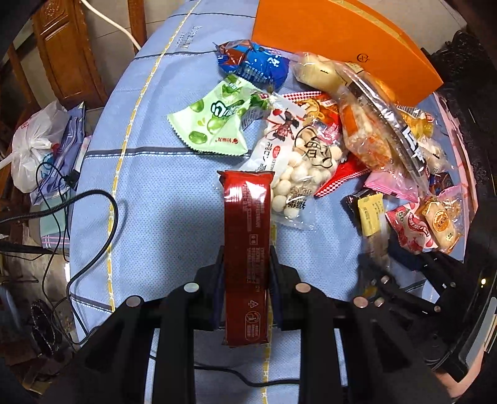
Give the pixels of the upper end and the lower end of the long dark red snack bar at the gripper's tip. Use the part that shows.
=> x=249, y=170 and x=243, y=347
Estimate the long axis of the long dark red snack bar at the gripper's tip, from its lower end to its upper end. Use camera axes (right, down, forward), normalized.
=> (0.03, -1.00, 0.06)
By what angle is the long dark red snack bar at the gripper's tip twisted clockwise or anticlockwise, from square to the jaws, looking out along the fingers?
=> 1° clockwise
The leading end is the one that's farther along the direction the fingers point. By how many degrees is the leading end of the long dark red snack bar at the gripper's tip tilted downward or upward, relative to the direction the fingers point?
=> 72° upward
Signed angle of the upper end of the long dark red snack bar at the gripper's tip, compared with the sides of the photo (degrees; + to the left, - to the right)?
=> -2
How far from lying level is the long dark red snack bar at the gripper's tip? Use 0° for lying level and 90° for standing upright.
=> 7°
